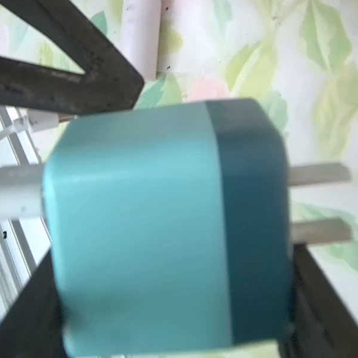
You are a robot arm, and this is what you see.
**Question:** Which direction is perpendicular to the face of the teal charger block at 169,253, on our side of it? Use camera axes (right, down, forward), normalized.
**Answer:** (0.00, 0.40, -0.92)

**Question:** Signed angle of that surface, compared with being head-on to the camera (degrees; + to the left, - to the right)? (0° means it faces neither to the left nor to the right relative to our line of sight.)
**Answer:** 1

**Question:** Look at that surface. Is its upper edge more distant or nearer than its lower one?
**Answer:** Nearer.

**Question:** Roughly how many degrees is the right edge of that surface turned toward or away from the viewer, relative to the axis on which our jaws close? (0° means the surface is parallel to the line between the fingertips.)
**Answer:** 0 deg.

